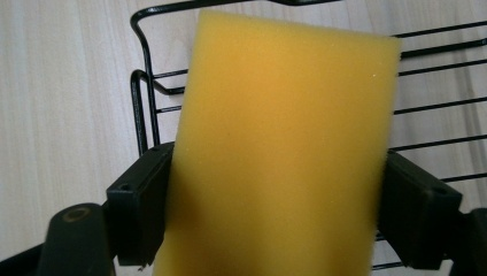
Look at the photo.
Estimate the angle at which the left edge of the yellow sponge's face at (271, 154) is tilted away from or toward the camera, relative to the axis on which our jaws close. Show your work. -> Normal (right, down, forward): [-0.04, 0.07, -1.00]
Line between the fingertips: [1.00, 0.01, 0.01]
Result: 3° away
